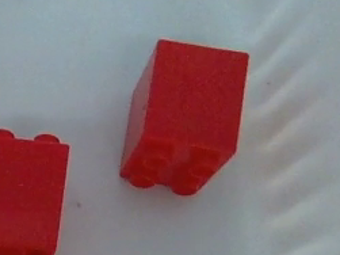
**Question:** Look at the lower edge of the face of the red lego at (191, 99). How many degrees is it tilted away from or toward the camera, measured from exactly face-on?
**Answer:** Toward by 31°.

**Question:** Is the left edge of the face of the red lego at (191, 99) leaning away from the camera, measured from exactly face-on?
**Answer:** Nope.

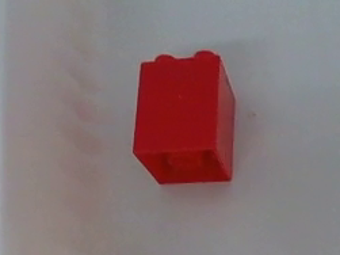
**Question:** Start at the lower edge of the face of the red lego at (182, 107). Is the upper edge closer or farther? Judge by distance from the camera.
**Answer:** Farther.

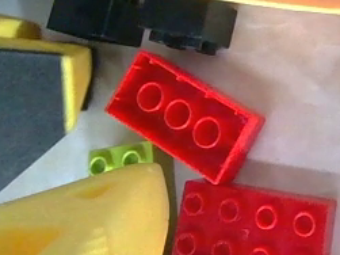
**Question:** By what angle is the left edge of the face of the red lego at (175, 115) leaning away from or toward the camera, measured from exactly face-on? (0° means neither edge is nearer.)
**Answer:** Away by 24°.

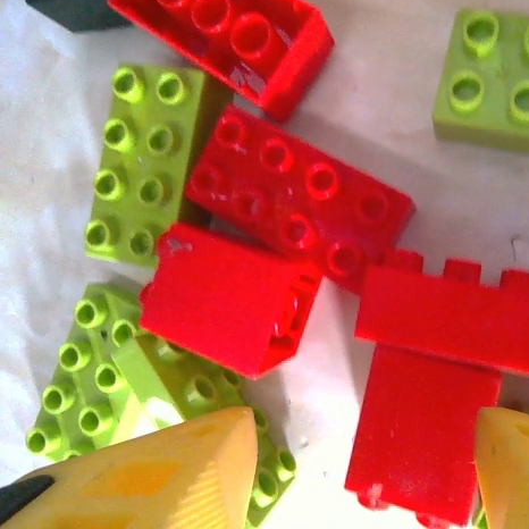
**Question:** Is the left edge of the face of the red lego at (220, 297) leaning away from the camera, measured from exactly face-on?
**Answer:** Yep.

